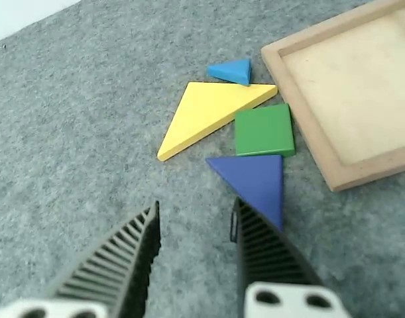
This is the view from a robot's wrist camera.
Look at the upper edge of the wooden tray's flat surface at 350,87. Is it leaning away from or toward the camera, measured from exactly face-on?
Away from the camera
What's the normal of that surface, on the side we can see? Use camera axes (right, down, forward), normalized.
[-0.29, -0.43, -0.85]
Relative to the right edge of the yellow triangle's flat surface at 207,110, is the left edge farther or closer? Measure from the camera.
Farther
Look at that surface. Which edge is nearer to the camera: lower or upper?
The lower edge
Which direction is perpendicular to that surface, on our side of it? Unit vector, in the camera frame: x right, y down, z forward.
[-0.28, -0.49, -0.82]
